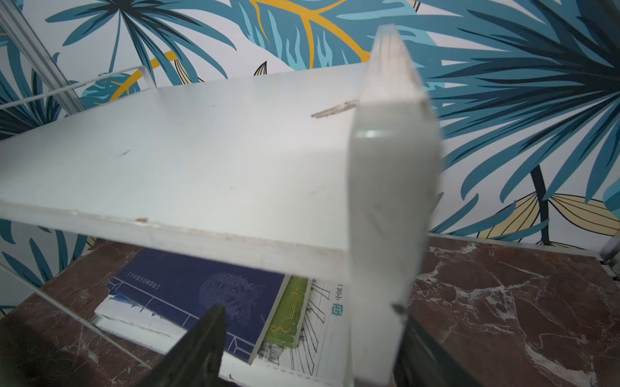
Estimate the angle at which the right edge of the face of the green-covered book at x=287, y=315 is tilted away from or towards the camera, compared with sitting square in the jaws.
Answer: 4° towards
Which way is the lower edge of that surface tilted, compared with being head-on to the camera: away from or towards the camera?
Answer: Towards
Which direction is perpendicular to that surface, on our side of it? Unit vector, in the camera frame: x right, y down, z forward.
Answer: (-0.05, -0.76, -0.64)
